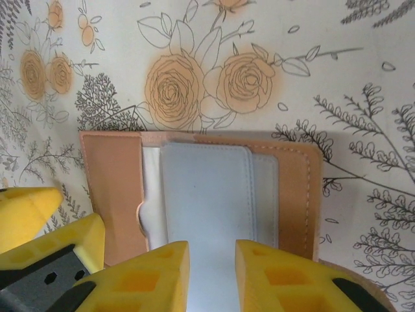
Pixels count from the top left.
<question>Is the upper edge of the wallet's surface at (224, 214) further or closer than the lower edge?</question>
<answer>Closer</answer>
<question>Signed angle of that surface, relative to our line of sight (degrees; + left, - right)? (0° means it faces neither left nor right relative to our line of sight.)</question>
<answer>33</answer>
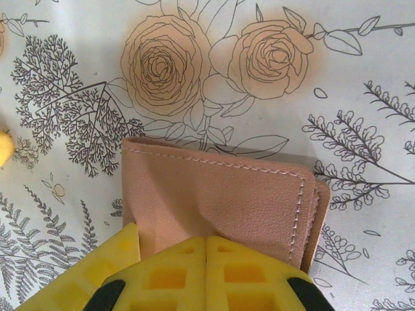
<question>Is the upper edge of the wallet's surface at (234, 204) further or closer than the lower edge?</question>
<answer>Closer</answer>
